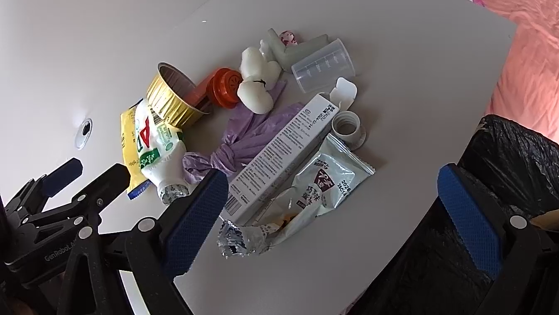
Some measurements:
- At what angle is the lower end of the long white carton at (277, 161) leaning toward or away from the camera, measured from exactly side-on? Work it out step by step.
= Ends: lower (225, 221); upper (330, 101)
Axis, upper to lower (right, down, forward): x=-0.66, y=0.75, z=-0.05
Result: 2 deg toward
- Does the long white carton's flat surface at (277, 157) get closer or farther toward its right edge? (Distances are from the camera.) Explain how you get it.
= Normal (right, down, forward): x=-0.28, y=-0.31, z=-0.91
Result: Closer
